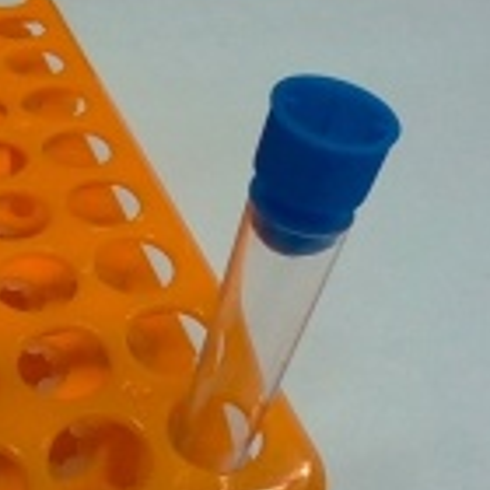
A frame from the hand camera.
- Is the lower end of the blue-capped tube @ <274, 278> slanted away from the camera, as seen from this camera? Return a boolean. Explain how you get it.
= Ends: lower <204, 467>; upper <346, 83>
Axis, upper to lower (right, down, forward): [-0.22, 0.71, 0.66]
Result: true
